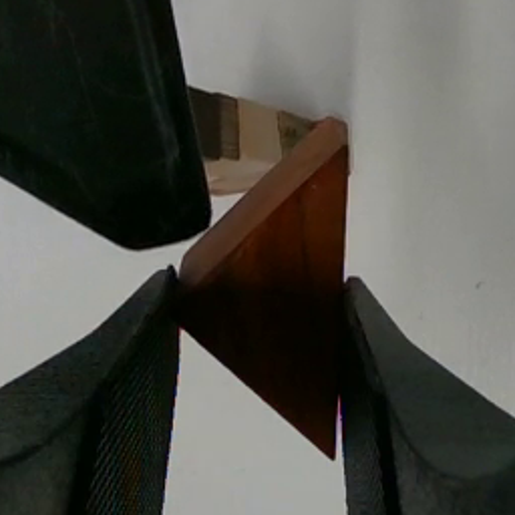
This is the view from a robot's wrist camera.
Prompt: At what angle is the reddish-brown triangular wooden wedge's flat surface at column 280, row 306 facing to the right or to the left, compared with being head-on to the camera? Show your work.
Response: Normal (right, down, forward): x=0.18, y=0.39, z=-0.90
Result: Right by 13 deg.

